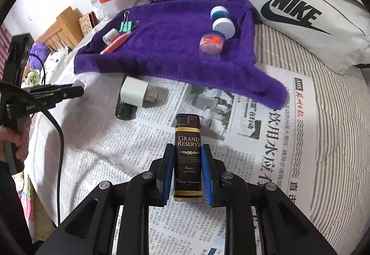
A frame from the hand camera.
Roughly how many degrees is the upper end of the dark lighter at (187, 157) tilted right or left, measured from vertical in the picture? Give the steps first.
Ends: upper (187, 113); lower (187, 201)
Result: 0°
